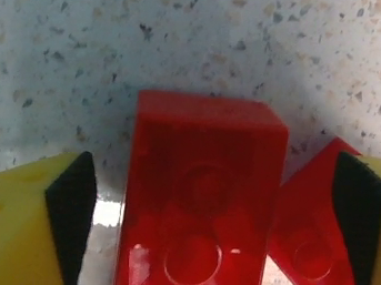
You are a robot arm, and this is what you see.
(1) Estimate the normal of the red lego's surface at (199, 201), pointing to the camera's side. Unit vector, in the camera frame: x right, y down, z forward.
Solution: (0.09, 0.36, -0.93)
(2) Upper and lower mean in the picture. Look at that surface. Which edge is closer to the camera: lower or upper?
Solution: Upper
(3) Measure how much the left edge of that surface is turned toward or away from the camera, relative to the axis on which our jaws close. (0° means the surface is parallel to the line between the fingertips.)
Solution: Toward by 8°
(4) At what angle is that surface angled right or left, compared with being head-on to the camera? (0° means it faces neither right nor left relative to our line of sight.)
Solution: Right by 7°
